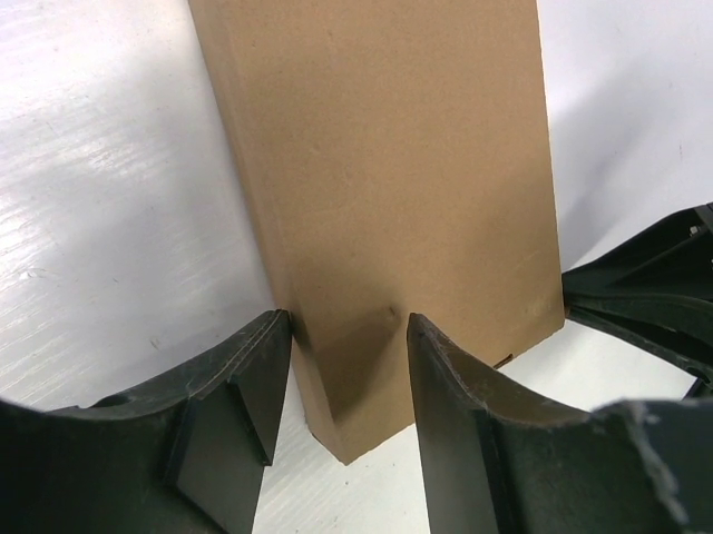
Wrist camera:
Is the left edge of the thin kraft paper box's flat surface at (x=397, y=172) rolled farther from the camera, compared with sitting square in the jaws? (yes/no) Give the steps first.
Normal (right, down, forward): x=0.50, y=0.14, z=-0.86
Line between the fingertips: x=1.00, y=0.01, z=-0.02
Result: No
